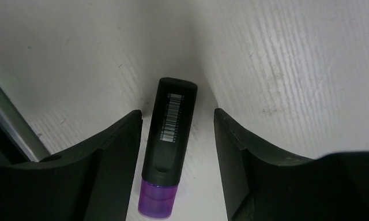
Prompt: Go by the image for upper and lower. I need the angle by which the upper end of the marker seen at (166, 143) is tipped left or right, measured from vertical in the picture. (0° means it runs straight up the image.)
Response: Right by 9°.

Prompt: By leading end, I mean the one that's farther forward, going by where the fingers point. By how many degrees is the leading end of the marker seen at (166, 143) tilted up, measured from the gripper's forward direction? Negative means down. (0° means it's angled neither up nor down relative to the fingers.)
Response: 57

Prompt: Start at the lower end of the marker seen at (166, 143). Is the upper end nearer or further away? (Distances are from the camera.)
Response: Nearer.

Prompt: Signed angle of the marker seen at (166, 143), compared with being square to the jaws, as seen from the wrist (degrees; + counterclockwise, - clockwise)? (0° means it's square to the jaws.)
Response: -12

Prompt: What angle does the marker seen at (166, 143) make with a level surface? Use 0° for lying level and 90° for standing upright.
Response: 4°.

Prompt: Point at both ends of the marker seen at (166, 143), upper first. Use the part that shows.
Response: (176, 79) and (154, 218)

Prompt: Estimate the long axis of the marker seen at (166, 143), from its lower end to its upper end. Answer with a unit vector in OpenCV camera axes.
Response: x=0.16, y=-0.91, z=-0.39

